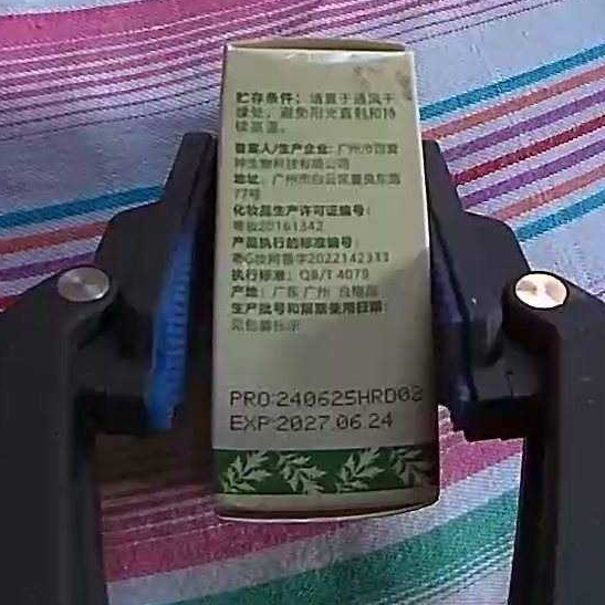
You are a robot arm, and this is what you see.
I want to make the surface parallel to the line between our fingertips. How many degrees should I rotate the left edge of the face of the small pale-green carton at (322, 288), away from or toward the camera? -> 0°.
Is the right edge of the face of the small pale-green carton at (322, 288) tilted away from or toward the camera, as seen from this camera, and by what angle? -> 2° away.
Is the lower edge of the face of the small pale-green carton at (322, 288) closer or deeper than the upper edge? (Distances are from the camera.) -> Closer.
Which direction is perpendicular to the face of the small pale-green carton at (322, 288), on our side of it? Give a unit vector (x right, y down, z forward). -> x=0.01, y=-0.16, z=-0.99
